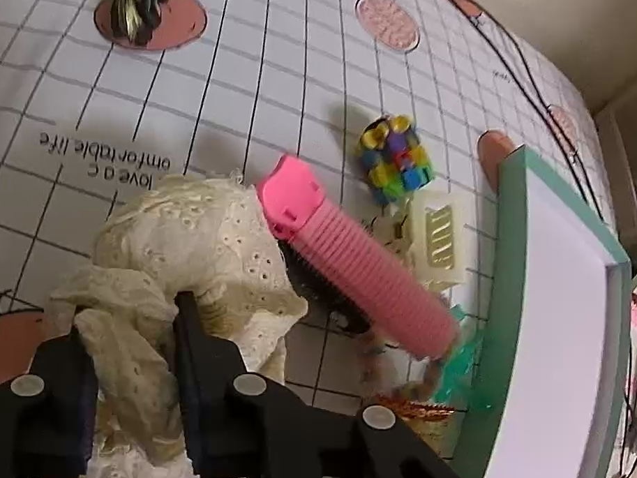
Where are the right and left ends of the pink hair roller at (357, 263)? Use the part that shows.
(445, 353) and (262, 178)
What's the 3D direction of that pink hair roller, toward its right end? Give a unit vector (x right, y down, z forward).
x=0.74, y=0.66, z=0.08
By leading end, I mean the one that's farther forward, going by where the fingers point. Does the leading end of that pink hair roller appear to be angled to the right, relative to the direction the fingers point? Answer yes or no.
no
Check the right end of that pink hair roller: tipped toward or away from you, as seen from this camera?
away
